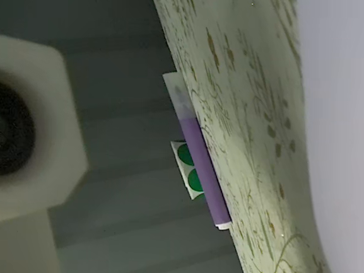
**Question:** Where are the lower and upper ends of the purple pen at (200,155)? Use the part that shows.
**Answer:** (225,229) and (171,72)

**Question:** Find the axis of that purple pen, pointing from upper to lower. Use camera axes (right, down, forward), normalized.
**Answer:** [0.25, 0.96, -0.08]

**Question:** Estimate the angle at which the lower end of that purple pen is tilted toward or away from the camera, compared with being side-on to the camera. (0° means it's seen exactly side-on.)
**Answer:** 2° toward

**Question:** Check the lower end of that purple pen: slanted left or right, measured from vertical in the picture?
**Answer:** right

